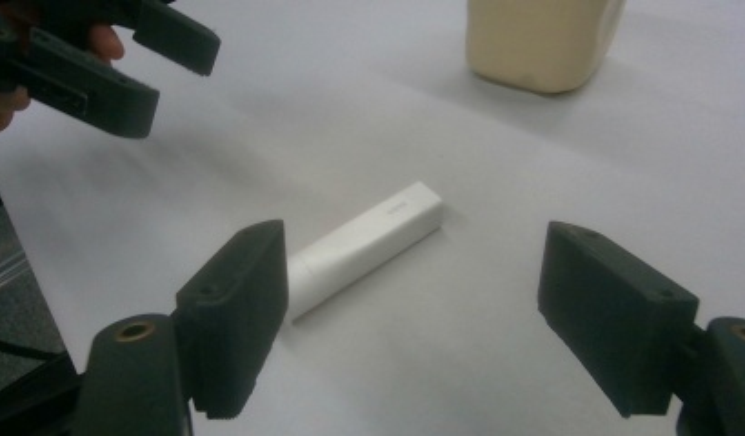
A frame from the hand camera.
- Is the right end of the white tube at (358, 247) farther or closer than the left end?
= Farther
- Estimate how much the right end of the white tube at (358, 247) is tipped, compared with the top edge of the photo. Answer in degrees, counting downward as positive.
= -32
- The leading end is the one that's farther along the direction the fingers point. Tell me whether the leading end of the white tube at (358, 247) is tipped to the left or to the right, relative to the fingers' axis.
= Right
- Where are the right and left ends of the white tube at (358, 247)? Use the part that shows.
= (438, 197) and (274, 299)
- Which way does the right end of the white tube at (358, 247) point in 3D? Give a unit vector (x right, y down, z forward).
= [0.81, -0.49, 0.33]
